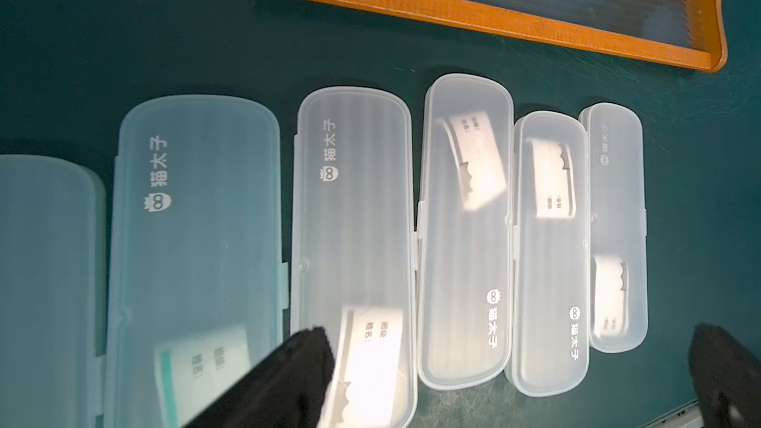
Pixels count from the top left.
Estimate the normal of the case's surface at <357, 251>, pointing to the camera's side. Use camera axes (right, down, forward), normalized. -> x=0.19, y=0.08, z=-0.98
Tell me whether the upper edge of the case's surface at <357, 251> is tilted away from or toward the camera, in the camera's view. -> Toward the camera
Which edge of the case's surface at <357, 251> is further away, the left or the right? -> The right edge
